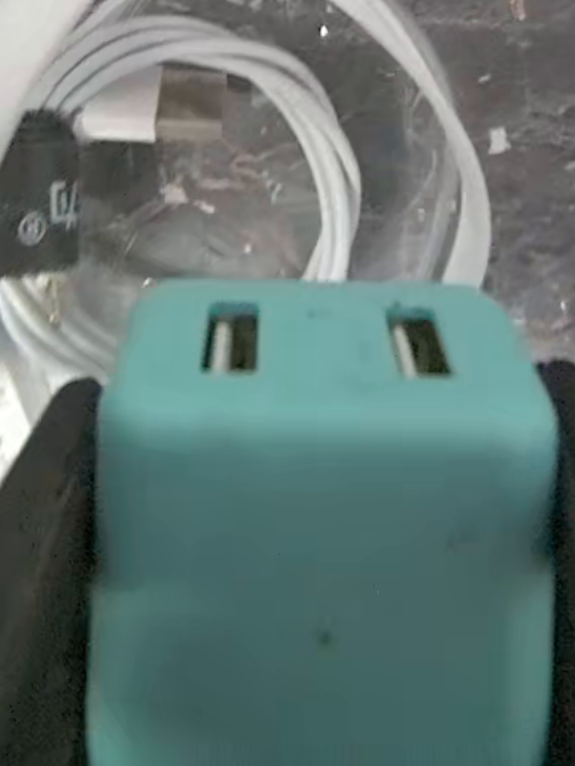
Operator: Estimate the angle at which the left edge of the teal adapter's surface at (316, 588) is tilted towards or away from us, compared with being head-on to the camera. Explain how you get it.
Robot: Normal (right, down, forward): [0.02, 0.43, -0.90]
Result: 4° towards
